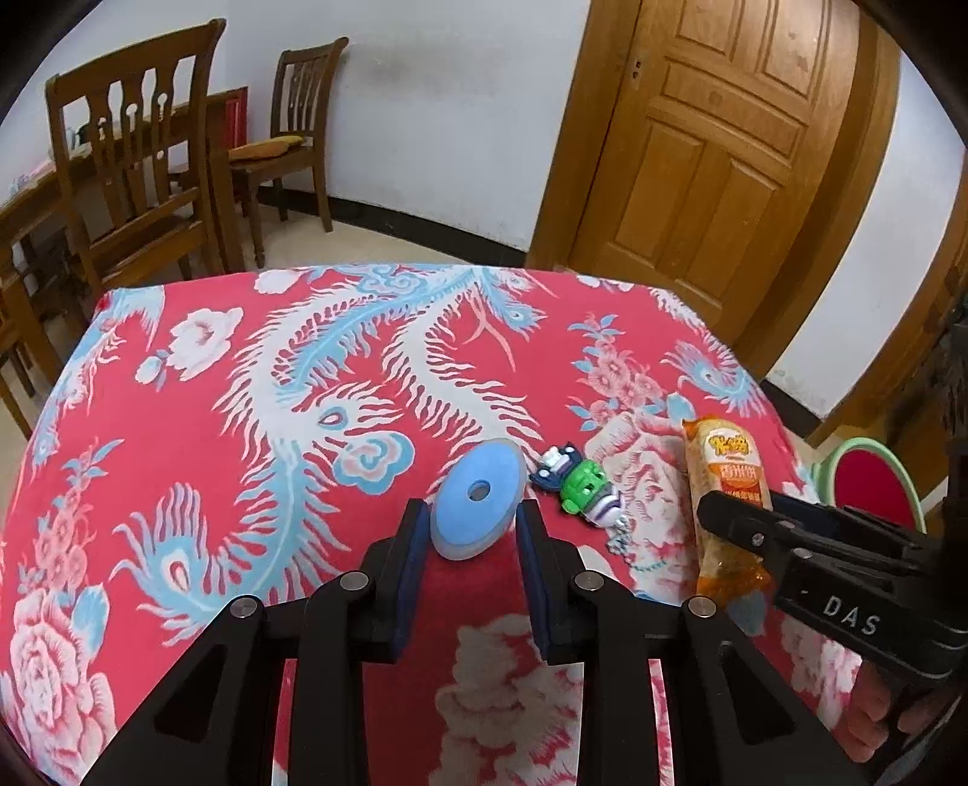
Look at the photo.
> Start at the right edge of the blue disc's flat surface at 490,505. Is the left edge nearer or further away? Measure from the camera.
Further away
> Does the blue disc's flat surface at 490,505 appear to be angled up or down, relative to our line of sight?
Up
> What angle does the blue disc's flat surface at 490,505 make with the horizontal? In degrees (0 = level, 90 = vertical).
32 degrees
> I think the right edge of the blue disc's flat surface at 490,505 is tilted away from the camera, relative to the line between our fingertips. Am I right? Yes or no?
No
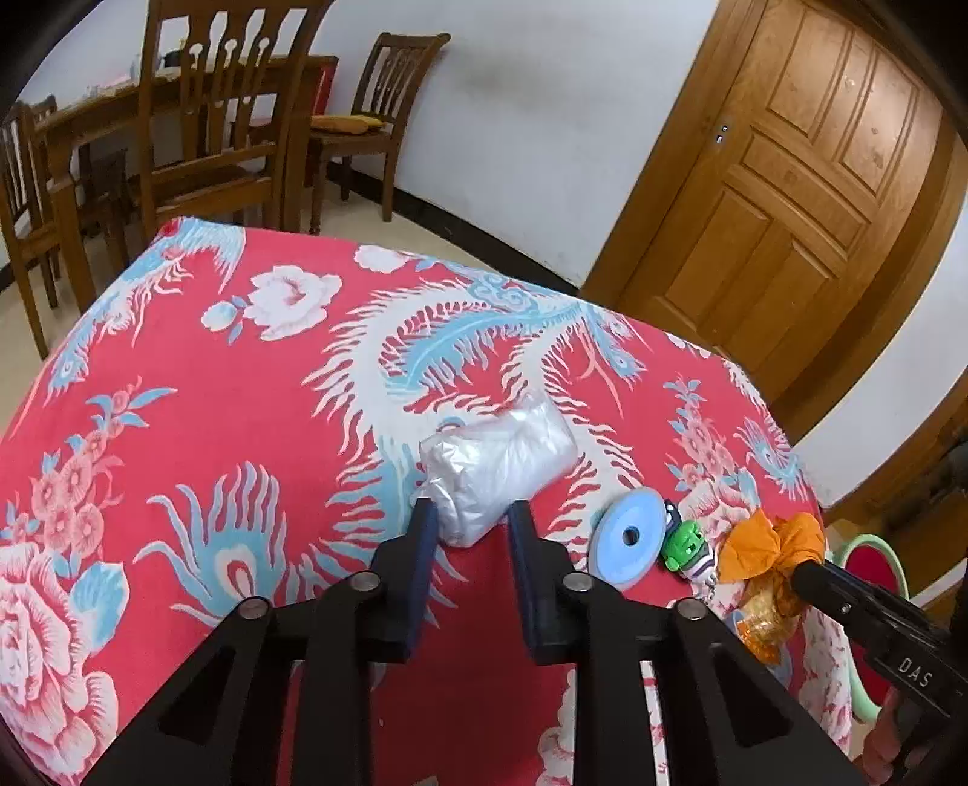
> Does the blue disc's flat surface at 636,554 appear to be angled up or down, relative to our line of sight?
Up
